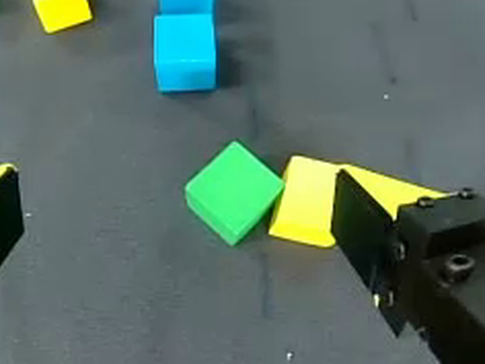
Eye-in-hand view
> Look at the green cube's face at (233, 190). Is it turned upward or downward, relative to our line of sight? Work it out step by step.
Normal (right, down, forward): [0.06, -0.29, -0.95]
Result: upward
